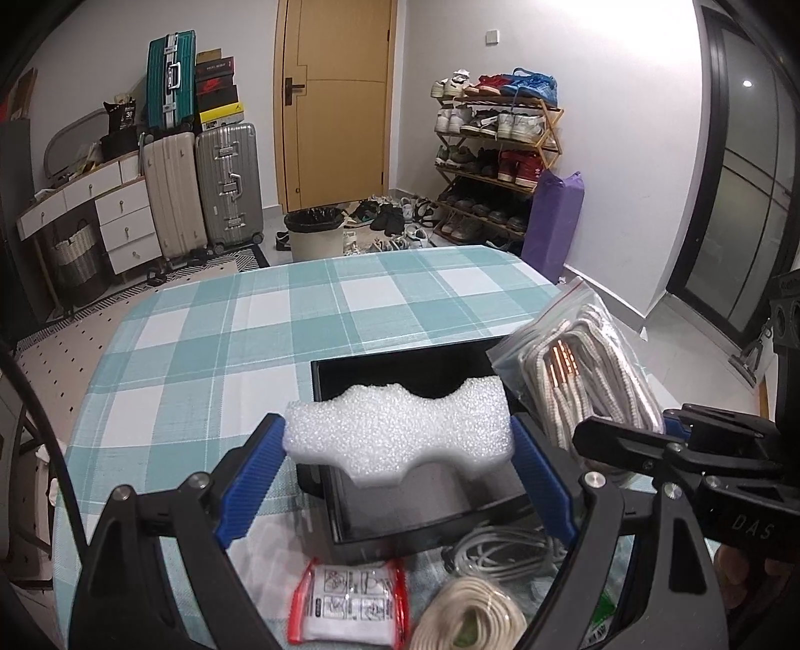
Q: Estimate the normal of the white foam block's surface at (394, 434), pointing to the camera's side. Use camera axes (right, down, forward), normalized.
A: x=0.04, y=-0.56, z=-0.83
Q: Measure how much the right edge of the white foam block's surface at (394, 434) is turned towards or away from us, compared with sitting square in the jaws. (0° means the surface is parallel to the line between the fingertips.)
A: 1° away from us
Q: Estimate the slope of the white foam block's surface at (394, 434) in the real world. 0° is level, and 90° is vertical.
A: 19°
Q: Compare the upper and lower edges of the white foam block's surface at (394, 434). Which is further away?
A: The upper edge
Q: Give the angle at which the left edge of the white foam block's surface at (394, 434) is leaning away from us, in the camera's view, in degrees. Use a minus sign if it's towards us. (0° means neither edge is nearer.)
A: -1
